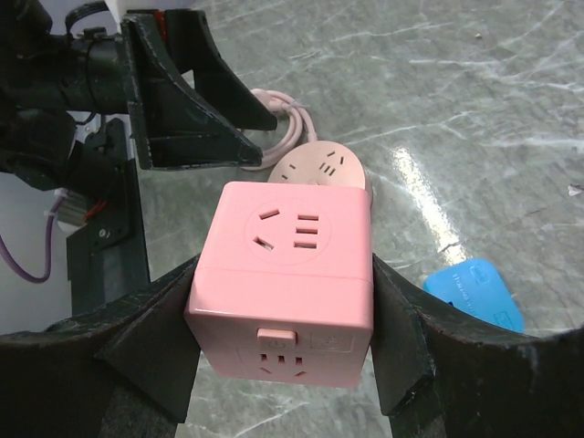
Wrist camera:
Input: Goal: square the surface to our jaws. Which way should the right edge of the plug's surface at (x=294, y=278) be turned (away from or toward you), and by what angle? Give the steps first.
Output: Normal (right, down, forward): (-0.06, -0.65, -0.76)
Line between the fingertips: (1.00, 0.00, -0.03)
Result: turn it away from me by 2 degrees
